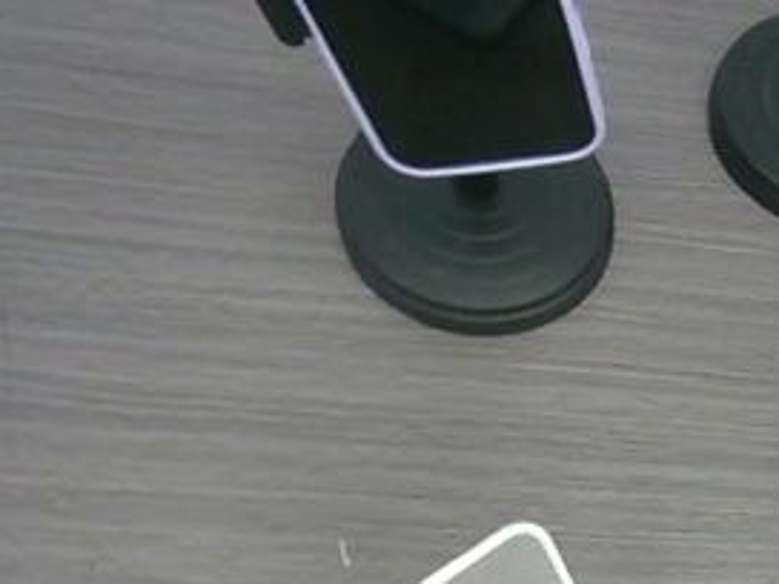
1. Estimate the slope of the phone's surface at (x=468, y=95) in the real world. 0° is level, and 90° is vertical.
89 deg
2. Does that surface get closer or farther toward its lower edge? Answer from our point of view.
Farther
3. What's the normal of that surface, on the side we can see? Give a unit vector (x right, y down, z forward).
x=-0.03, y=0.83, z=-0.56
